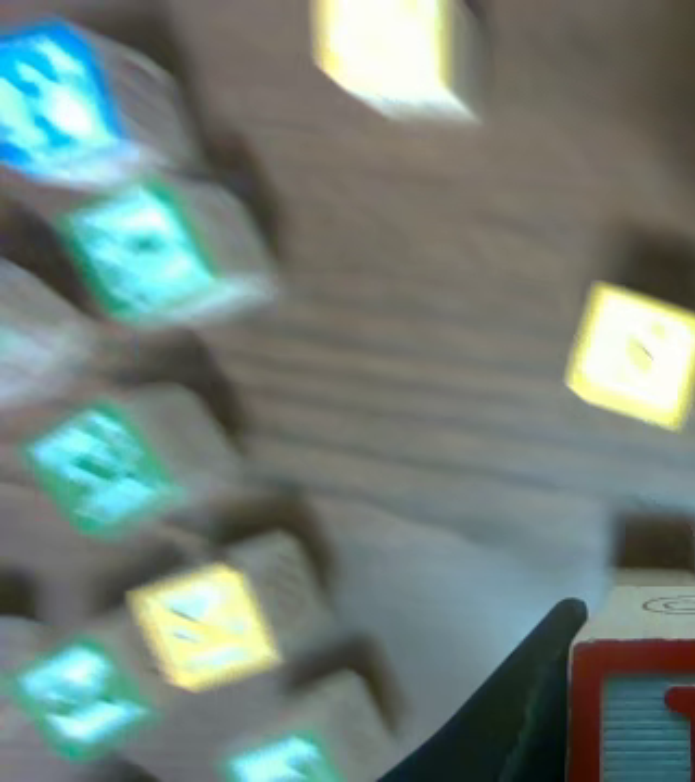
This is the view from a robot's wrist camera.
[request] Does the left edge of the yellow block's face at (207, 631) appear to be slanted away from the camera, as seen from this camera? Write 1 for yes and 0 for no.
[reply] 1
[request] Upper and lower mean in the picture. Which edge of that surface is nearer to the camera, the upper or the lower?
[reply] the upper edge
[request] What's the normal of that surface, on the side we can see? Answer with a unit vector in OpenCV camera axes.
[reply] [-0.40, 0.17, -0.90]
